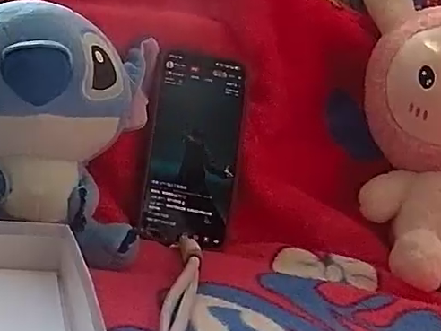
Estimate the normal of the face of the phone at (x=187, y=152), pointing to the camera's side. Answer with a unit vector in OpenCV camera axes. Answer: [0.16, -0.09, -0.98]
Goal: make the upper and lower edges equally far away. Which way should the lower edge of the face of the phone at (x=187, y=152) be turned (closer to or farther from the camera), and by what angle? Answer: Turn it farther from the camera by 7°
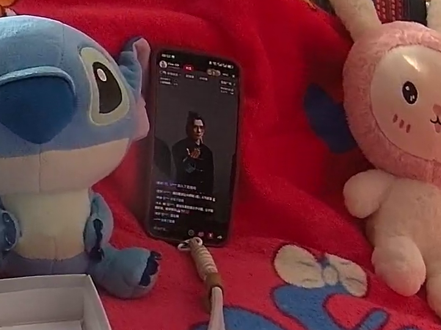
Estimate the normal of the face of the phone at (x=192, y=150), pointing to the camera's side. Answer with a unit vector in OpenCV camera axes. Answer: [0.29, 0.07, -0.95]
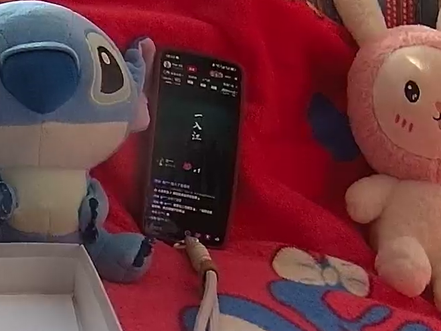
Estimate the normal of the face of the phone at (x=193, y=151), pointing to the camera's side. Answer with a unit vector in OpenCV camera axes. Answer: [0.27, -0.03, -0.96]
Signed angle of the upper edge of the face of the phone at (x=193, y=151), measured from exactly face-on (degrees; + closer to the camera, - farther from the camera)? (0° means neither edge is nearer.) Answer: -4
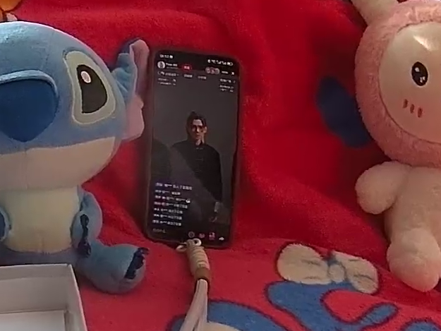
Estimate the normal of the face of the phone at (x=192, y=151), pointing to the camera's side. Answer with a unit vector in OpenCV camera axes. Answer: [0.16, 0.03, -0.99]
